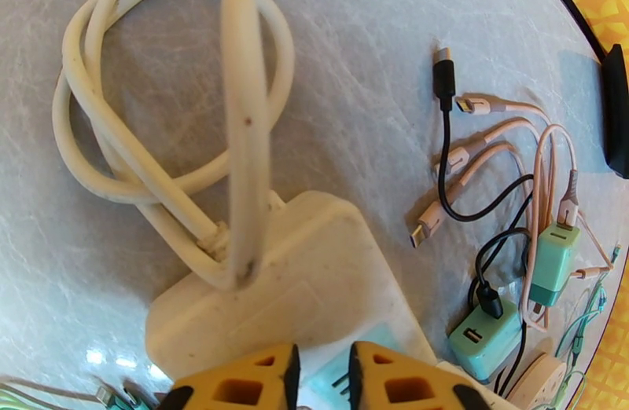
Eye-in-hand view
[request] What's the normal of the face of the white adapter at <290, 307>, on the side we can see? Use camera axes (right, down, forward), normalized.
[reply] (0.37, 0.19, -0.91)
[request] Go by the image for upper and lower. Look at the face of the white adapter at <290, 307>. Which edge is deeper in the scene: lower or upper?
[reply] Lower.
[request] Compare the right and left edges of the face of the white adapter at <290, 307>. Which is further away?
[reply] Right.
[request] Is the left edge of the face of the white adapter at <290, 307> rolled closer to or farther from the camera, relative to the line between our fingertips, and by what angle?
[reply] 22 degrees closer.
